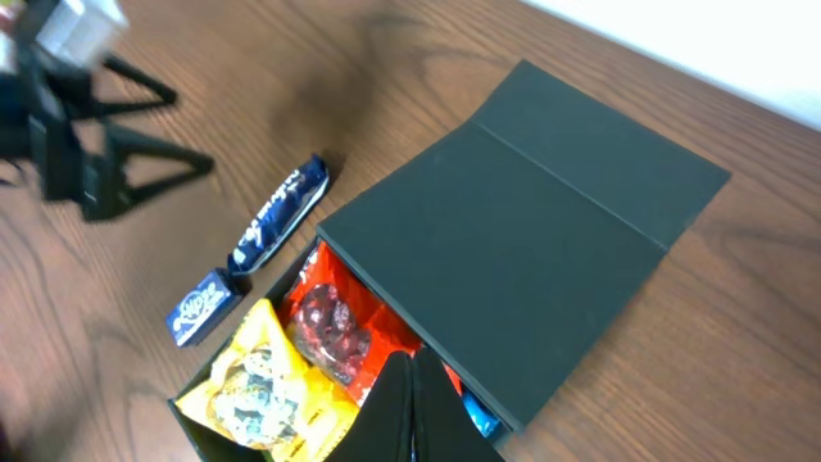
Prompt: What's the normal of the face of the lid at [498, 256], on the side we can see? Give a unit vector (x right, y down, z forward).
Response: [0.01, -0.55, -0.84]

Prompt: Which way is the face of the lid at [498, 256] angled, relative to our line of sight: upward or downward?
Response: Up.

